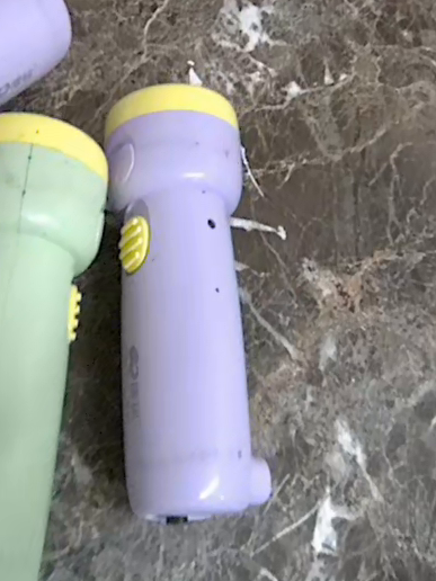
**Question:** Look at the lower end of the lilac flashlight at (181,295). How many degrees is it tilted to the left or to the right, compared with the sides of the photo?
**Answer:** 3° to the right

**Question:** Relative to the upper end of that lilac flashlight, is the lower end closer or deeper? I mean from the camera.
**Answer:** closer

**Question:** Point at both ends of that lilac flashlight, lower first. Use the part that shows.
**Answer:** (195,520) and (168,84)

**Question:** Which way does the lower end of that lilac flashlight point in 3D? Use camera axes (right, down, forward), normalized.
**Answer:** (0.08, 0.96, -0.27)

